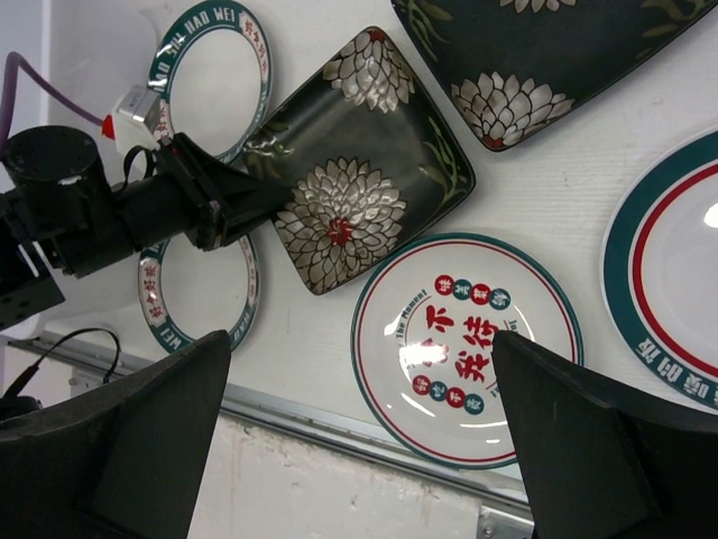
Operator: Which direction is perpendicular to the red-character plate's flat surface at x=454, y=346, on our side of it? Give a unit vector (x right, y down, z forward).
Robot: (-0.48, 0.01, -0.88)
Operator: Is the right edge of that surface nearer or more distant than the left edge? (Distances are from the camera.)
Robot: nearer
